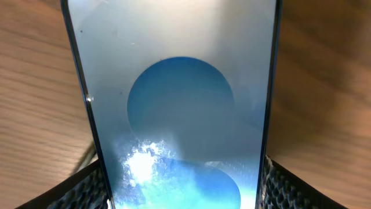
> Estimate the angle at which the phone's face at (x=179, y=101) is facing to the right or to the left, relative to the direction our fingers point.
1 degree left
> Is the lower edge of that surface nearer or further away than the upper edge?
further away
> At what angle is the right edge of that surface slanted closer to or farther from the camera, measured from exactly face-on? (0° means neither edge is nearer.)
3 degrees closer
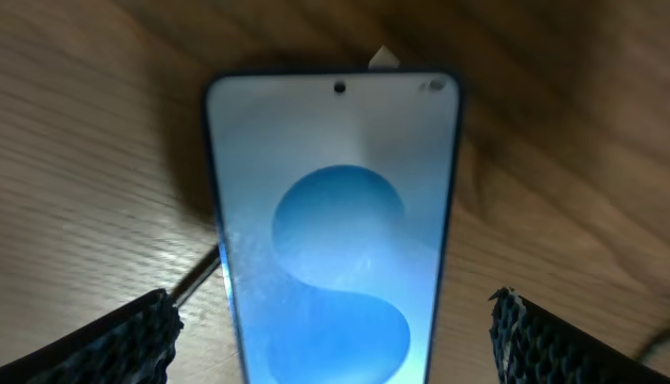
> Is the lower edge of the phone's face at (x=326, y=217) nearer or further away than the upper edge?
further away
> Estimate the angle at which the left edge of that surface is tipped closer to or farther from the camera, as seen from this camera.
4 degrees closer
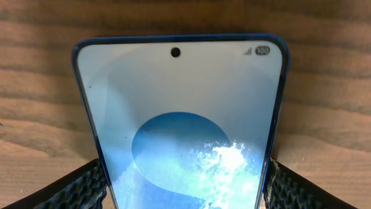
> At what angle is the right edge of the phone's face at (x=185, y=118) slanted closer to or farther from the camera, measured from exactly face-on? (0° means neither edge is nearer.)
2 degrees closer
